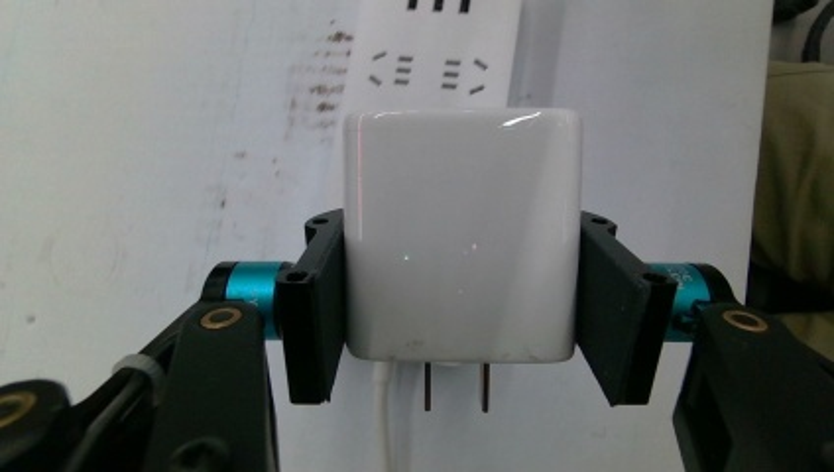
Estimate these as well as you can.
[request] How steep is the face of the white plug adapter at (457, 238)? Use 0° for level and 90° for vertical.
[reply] 14 deg
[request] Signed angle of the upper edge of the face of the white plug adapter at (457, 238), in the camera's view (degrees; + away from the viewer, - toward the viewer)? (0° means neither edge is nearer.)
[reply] -7
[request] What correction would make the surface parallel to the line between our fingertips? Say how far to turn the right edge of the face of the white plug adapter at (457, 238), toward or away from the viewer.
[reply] turn it away from the viewer by 2 deg
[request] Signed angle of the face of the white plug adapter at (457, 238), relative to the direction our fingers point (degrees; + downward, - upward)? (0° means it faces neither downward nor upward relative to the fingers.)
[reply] -11
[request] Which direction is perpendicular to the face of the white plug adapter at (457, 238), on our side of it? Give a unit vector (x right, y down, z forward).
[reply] [-0.04, 0.11, -0.99]
